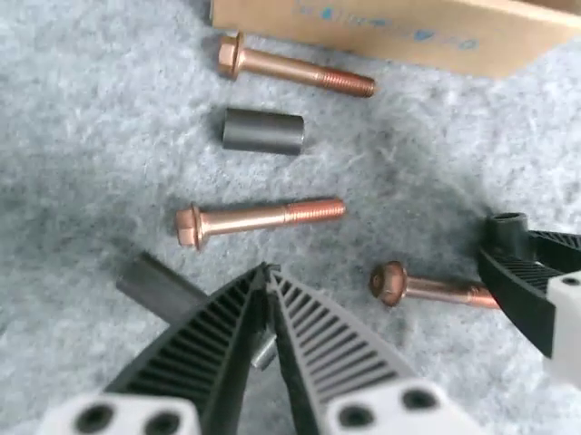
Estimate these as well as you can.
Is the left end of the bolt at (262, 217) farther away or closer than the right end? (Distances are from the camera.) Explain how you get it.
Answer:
Ends: left (176, 229); right (345, 206)
Axis, right to left (right, down, forward): x=-0.96, y=0.14, z=-0.26
Result: closer
